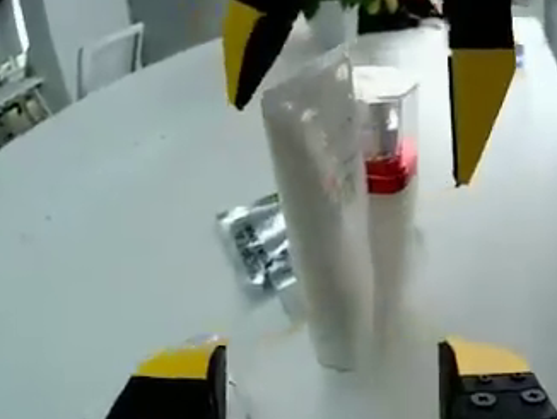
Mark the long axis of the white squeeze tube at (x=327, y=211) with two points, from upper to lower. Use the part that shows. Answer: (x=308, y=52) and (x=344, y=370)
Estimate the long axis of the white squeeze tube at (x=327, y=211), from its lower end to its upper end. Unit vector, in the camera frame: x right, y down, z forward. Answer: [-0.16, -0.83, -0.54]
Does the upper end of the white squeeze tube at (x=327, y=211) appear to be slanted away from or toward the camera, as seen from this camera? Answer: Toward the camera.
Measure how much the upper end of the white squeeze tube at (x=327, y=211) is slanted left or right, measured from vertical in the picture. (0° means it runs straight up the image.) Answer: 6 deg left.
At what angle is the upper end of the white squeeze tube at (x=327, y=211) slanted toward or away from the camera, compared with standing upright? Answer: 5 deg away from the camera.
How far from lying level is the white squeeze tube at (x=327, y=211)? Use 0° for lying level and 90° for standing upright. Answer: 85 deg.
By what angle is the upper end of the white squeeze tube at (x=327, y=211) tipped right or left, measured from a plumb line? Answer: 0 deg.
